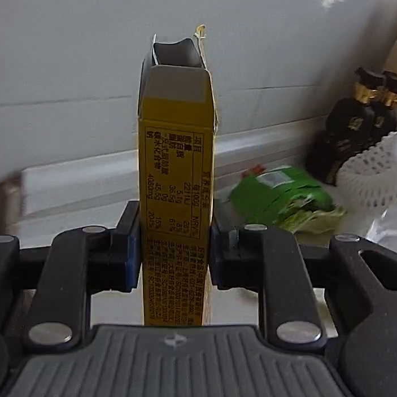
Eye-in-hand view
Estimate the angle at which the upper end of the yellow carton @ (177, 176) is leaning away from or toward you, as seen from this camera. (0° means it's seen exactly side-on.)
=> Toward me by 18 degrees
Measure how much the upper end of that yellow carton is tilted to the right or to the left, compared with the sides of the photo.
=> To the right by 3 degrees
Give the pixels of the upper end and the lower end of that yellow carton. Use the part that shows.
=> (184, 24) and (170, 327)
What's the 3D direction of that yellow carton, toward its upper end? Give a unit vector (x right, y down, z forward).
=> [0.05, -0.95, -0.31]
